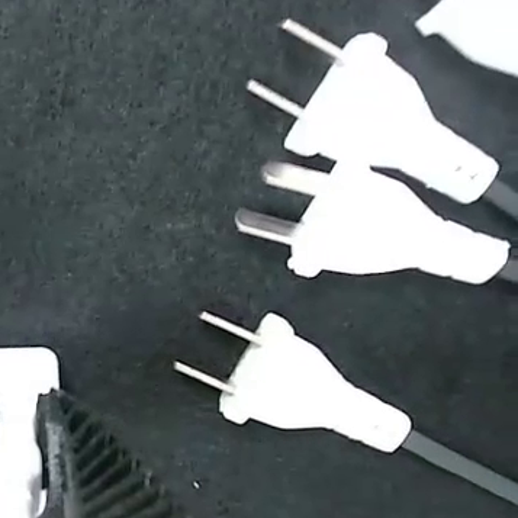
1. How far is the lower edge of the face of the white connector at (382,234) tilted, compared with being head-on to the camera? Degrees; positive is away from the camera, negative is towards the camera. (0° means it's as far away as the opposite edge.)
7
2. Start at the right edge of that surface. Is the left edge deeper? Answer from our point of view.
nope
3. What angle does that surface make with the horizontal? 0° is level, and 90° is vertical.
1 deg
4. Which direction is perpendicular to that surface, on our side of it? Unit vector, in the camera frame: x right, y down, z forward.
[0.20, 0.15, -0.97]
